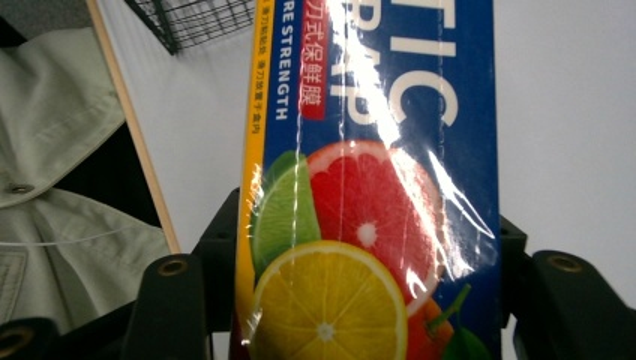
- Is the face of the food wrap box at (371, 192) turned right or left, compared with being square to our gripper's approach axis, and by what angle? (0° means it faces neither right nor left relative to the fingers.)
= Left by 1 degree.
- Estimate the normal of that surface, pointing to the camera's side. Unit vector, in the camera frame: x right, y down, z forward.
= x=-0.01, y=-0.13, z=-0.99
